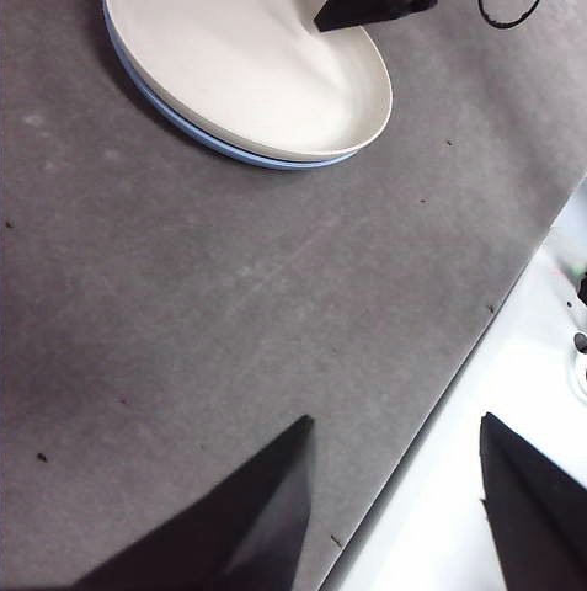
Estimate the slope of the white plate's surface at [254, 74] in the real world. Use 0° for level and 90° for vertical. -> 1 degree
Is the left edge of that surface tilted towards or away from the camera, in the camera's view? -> towards
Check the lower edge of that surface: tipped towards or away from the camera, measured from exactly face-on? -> towards
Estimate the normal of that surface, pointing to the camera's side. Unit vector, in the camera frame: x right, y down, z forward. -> (0.39, -0.36, -0.85)
